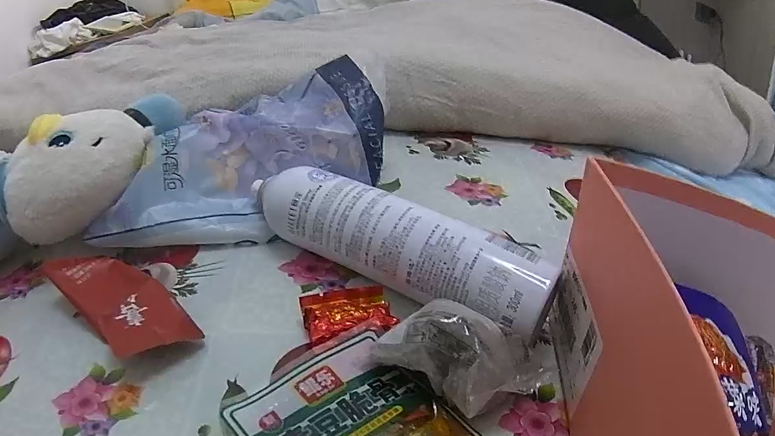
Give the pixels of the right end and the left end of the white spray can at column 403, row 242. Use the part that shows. column 548, row 309 and column 252, row 187
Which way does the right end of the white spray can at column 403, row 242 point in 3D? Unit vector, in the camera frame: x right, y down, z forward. (0.84, 0.31, -0.45)
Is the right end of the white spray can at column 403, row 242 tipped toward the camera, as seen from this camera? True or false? true
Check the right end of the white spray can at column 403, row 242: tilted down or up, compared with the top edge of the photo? down
